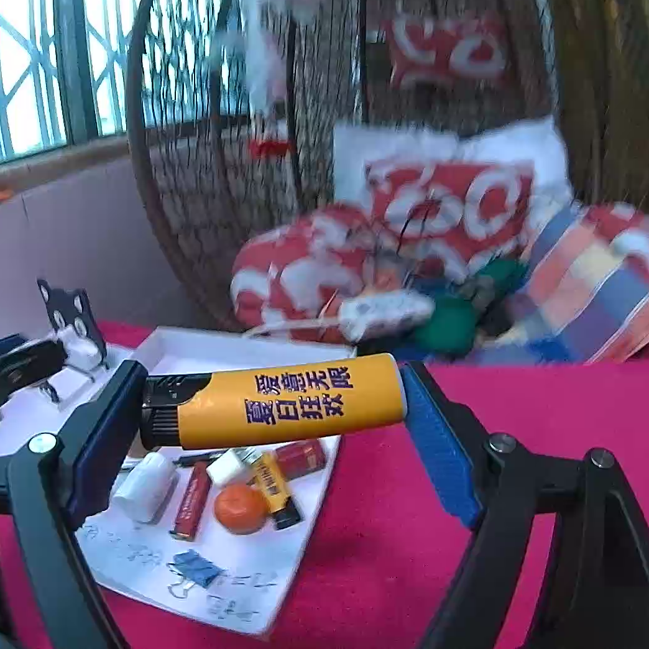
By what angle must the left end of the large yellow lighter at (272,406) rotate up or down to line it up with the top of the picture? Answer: Turn it 6° up
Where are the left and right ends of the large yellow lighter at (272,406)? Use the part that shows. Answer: (139,414) and (403,387)
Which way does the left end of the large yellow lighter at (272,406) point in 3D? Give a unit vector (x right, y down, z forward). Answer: (-0.98, 0.11, -0.19)
